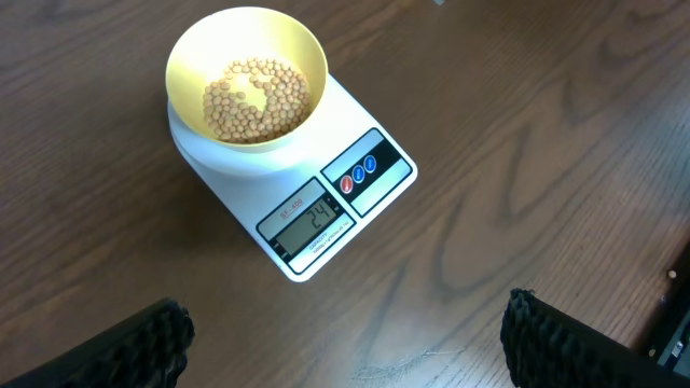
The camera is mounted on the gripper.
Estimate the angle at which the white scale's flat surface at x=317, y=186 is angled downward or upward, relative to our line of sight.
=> 13° up
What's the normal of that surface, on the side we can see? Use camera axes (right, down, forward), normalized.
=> [0.15, -0.20, -0.97]
